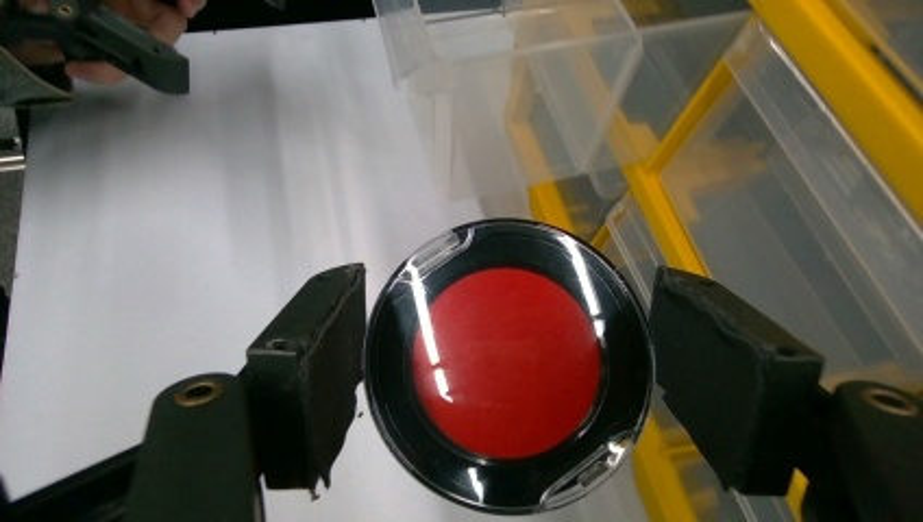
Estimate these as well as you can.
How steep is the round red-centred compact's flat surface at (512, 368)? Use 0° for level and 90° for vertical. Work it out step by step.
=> Normal (right, down, forward): x=-0.05, y=-0.27, z=-0.96
Up: x=0.09, y=-0.45, z=-0.89
Result: 13°
